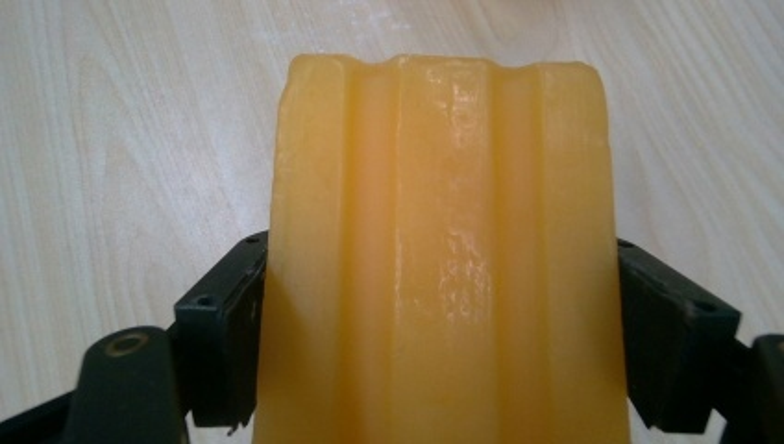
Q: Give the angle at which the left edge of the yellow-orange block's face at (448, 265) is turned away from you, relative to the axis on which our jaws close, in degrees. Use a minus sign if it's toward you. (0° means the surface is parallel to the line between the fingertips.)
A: 0
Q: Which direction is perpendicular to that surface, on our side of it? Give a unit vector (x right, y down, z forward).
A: x=0.01, y=-0.15, z=-0.99
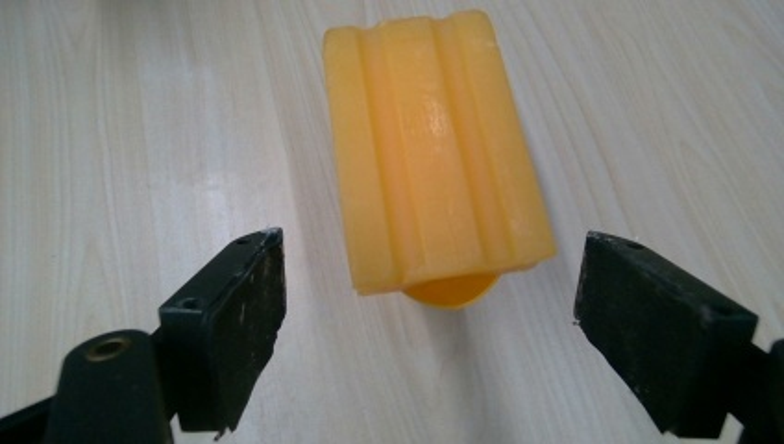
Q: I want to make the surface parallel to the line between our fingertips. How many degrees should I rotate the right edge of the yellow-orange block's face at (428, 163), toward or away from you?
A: turn it 1° away from me
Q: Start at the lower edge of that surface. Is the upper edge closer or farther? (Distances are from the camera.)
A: farther
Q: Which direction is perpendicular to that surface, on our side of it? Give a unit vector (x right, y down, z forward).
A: x=-0.01, y=-0.27, z=-0.96
